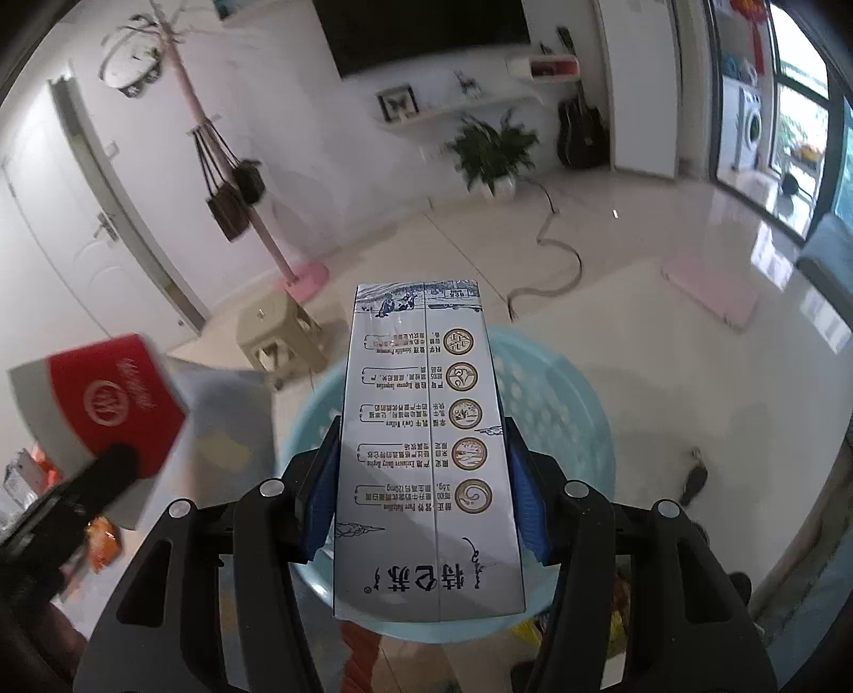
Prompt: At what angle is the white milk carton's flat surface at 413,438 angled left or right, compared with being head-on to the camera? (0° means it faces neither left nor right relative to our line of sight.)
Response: 3 deg left.

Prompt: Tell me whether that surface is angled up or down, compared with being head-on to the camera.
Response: Up.

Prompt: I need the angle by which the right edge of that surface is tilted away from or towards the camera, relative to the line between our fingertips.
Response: 1 deg towards.

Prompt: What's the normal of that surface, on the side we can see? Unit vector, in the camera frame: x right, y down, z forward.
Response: (-0.02, -0.56, -0.83)

